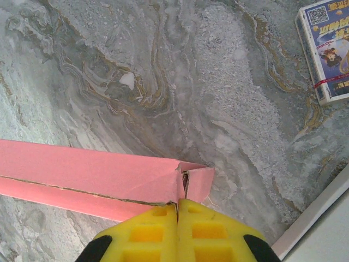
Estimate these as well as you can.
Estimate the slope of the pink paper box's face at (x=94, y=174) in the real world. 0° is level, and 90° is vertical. 39 degrees
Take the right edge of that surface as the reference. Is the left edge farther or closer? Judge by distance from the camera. farther
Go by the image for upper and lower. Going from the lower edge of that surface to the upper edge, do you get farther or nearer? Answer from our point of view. farther
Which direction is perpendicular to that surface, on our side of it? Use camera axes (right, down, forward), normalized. [-0.22, -0.67, -0.71]
